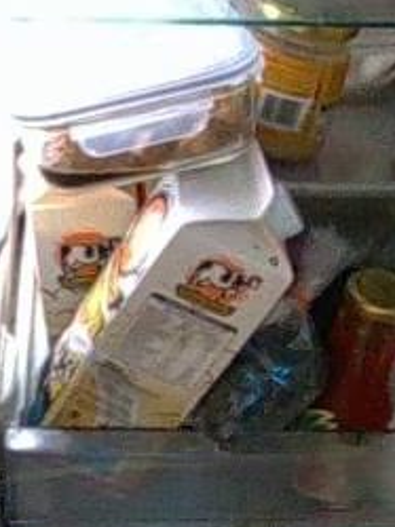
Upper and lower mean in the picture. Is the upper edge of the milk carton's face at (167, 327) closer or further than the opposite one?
Closer
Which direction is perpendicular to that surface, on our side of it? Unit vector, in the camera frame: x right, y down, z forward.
[0.01, 0.57, -0.82]
